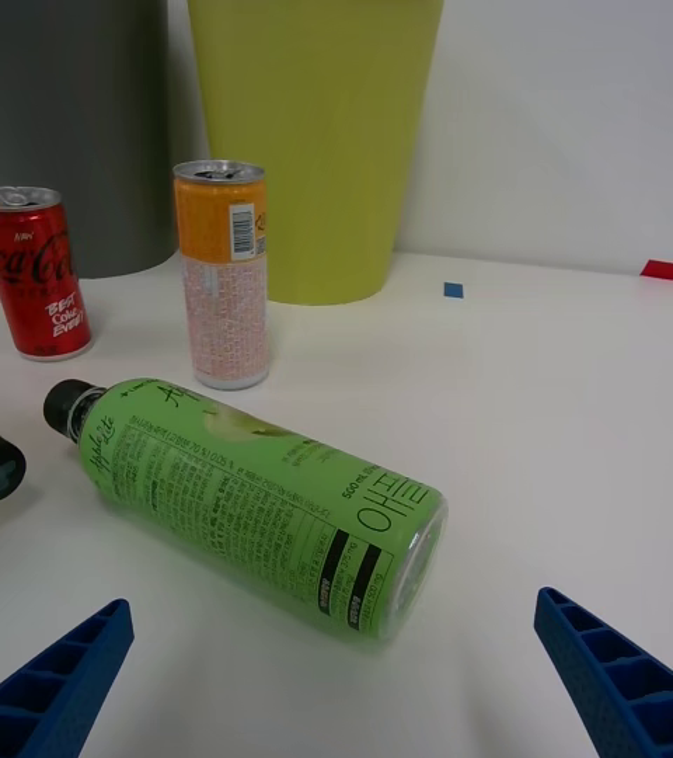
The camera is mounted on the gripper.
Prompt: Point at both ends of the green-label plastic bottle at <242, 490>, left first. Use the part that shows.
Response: <48, 395> and <422, 577>

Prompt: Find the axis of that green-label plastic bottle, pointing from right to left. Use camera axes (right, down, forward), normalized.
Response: x=-0.86, y=-0.31, z=0.40

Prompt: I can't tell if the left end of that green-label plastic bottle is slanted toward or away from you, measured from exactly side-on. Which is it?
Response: away from me

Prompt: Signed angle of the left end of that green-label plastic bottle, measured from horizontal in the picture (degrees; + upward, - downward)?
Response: 26

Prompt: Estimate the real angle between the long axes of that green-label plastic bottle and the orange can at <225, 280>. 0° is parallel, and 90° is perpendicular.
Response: 89 degrees

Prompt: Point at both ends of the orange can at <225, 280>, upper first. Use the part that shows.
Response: <213, 160> and <235, 388>

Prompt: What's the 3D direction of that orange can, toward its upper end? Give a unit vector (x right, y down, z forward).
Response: x=0.03, y=-0.85, z=-0.53

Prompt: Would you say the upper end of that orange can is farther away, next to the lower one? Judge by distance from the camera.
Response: nope

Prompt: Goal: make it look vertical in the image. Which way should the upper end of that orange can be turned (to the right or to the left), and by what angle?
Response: turn it 5 degrees to the right

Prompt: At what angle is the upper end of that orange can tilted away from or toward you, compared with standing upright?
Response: 1 degree toward me

